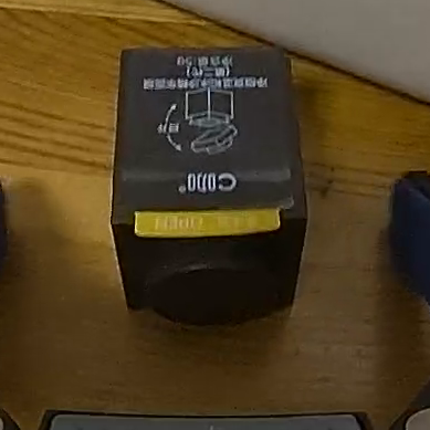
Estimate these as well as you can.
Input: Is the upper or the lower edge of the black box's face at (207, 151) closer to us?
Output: Lower.
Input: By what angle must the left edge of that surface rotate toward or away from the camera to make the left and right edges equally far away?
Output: Turn it 1 degree toward the camera.
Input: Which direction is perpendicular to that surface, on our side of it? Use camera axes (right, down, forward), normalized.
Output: (-0.01, -0.54, -0.84)
